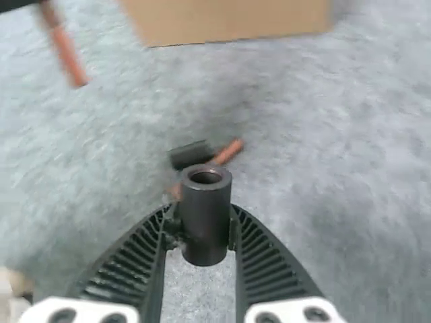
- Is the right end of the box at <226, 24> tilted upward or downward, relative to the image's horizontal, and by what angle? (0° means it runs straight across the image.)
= 2° up
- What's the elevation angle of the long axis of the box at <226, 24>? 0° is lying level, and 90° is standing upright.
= 4°
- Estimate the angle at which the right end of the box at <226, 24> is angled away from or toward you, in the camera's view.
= 6° toward
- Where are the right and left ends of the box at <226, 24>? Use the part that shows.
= <330, 20> and <124, 28>
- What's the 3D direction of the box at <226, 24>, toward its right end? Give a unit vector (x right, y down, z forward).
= [0.99, 0.01, -0.13]
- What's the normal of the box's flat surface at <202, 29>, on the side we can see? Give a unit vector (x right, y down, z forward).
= [-0.08, 0.90, -0.42]
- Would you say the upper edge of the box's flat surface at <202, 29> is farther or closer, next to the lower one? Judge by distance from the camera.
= closer
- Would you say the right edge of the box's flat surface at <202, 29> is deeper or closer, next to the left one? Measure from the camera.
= closer
